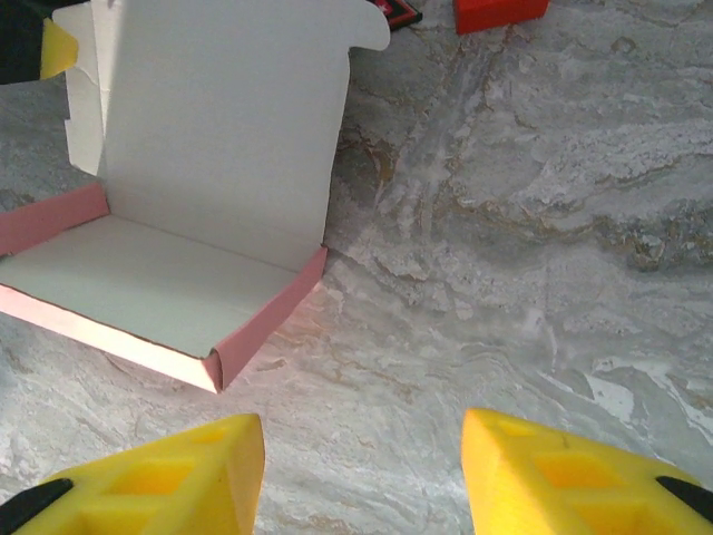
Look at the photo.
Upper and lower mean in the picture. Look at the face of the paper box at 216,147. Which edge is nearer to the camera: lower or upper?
The upper edge

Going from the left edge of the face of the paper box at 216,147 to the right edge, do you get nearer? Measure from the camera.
Yes

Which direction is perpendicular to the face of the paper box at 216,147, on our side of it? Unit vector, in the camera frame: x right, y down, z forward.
[-0.28, 0.35, -0.89]

